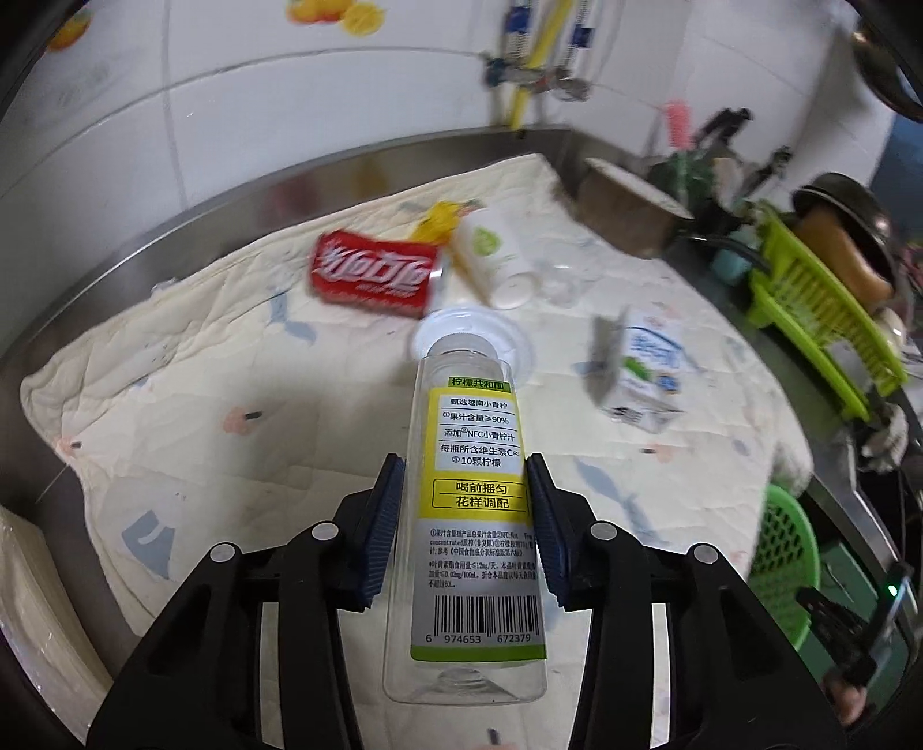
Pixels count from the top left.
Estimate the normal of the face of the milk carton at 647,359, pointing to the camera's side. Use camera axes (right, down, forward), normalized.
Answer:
[0.13, -0.58, -0.80]
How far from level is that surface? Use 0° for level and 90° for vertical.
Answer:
2 deg
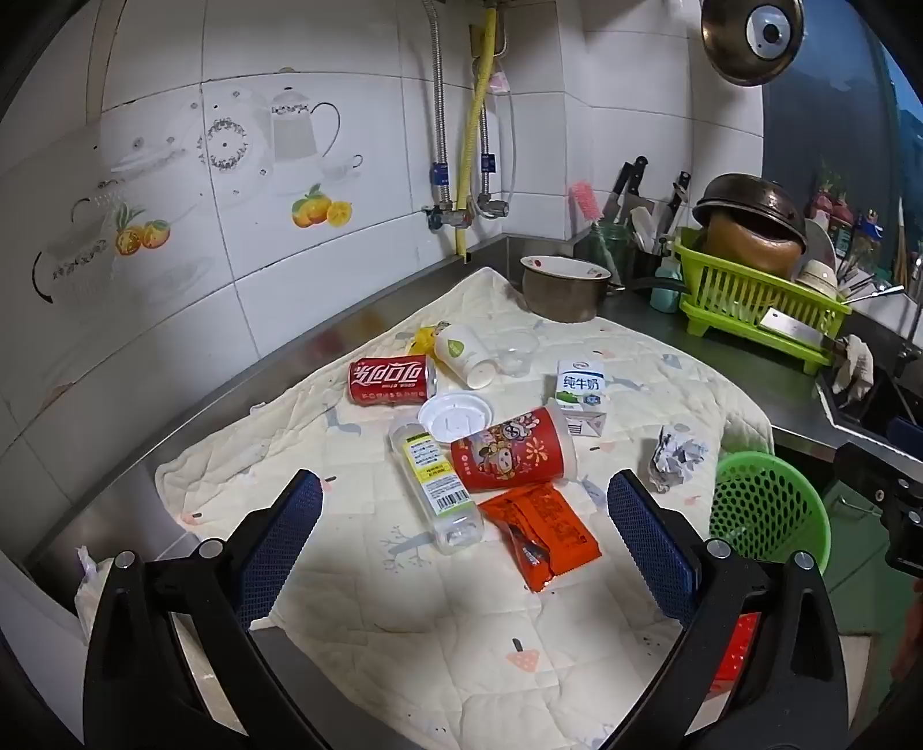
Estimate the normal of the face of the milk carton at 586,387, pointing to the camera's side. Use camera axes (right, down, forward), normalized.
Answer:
[-0.08, -0.81, -0.58]
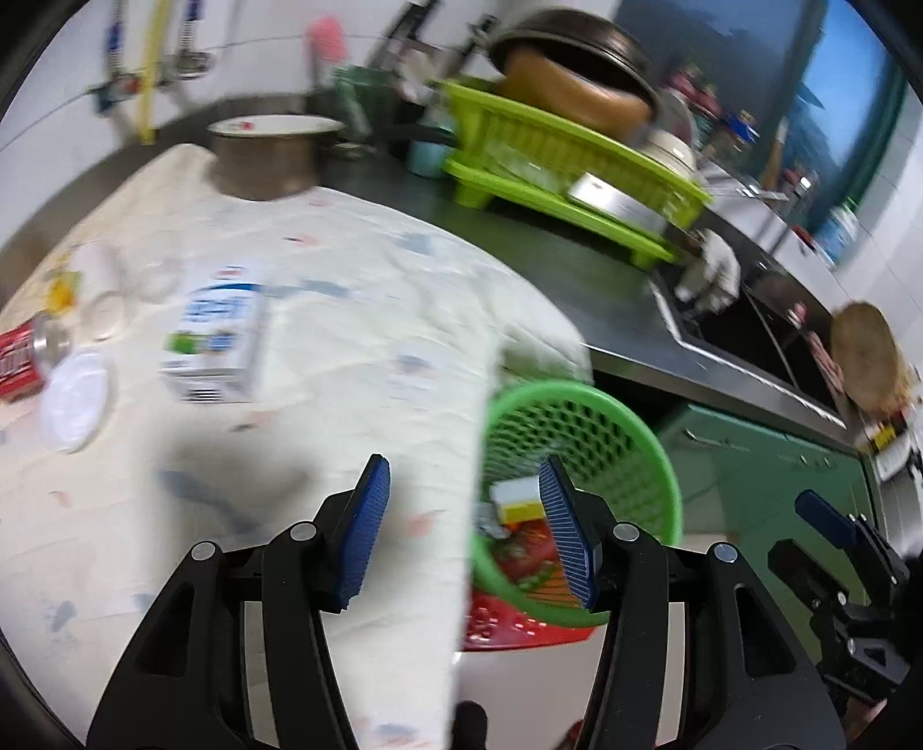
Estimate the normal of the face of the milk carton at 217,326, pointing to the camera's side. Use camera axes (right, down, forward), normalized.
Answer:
[0.24, -0.57, -0.79]
